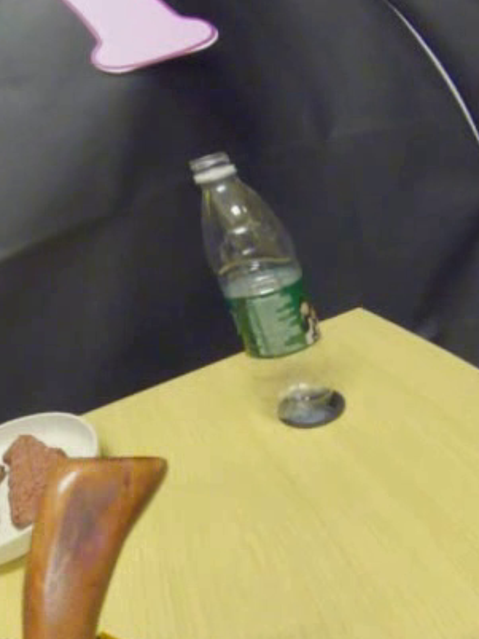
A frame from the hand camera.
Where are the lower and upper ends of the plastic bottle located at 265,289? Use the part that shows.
305,428 and 207,155

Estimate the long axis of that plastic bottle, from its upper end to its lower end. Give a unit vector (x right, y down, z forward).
[0.28, 0.93, 0.22]

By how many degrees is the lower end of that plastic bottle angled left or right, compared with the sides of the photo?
right by 20°

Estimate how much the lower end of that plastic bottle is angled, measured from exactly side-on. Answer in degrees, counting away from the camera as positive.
11

